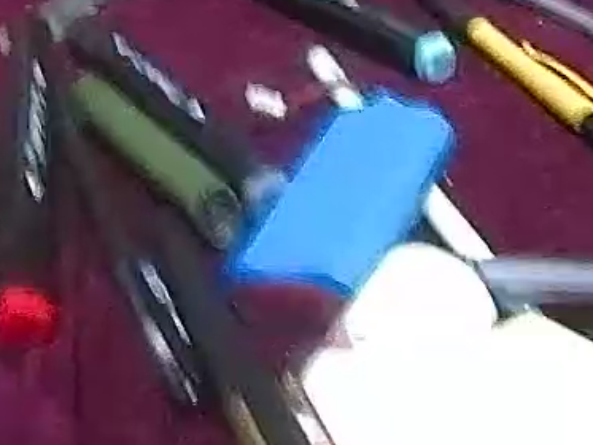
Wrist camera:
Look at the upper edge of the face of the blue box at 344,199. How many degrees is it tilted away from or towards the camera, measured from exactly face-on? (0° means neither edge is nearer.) 53 degrees away.
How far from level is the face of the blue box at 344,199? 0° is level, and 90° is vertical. 4 degrees.
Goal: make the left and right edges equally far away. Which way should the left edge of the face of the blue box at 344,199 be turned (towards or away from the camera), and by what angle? Turn it 7 degrees towards the camera.
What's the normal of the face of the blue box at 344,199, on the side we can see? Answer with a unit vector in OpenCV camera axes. x=-0.10, y=-0.78, z=-0.61
